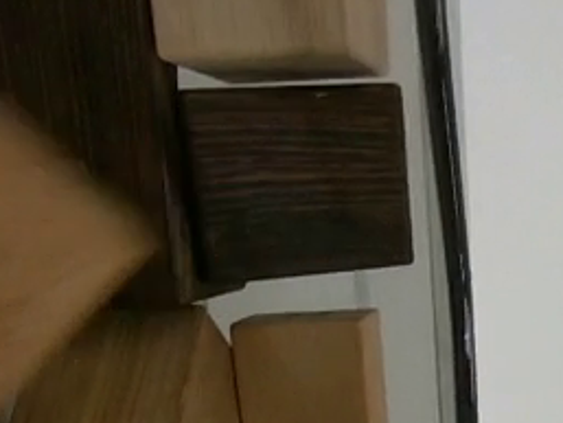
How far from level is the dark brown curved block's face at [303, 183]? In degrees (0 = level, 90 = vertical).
34 deg
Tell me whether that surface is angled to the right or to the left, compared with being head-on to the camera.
To the right
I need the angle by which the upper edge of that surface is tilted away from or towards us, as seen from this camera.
2 deg away from us
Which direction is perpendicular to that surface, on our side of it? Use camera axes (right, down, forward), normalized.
x=0.16, y=0.00, z=-0.99
